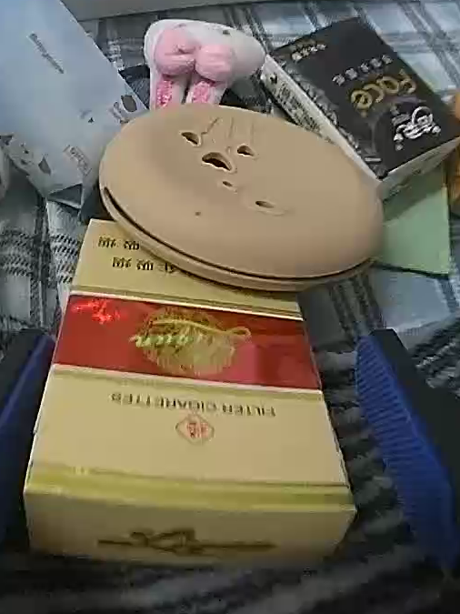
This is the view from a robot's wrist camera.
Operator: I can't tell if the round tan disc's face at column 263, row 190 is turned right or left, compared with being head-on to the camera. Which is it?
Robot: right
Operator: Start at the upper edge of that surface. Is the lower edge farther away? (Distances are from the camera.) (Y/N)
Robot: N
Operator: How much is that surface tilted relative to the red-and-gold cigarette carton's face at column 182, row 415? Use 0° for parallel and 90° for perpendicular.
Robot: 13 degrees
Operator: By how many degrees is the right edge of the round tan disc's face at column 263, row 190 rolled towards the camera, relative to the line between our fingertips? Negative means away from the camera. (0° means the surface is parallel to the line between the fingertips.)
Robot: -11
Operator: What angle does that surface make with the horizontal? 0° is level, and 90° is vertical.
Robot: 14 degrees
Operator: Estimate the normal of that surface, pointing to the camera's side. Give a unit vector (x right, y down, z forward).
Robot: (0.23, -0.60, -0.76)
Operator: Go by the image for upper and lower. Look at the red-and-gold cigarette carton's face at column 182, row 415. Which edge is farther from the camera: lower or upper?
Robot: the upper edge
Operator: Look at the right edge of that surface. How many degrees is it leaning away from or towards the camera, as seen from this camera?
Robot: away from the camera by 7 degrees
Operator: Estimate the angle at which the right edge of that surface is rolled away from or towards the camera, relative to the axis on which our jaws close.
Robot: away from the camera by 6 degrees
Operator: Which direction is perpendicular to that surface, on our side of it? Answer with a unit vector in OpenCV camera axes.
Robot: (0.14, -0.76, -0.63)
